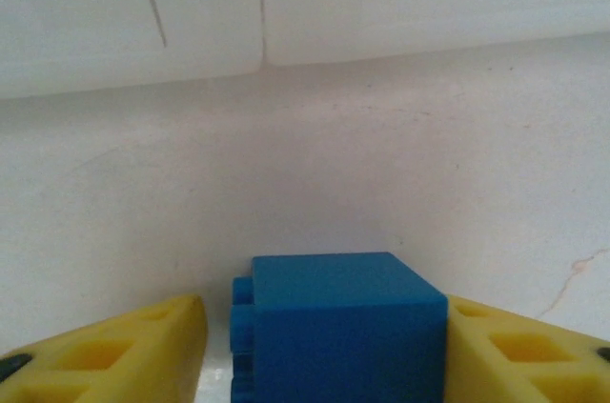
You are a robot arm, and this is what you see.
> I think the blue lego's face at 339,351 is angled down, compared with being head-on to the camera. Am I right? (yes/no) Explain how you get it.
Normal (right, down, forward): (0.12, 0.15, -0.98)
Result: Yes
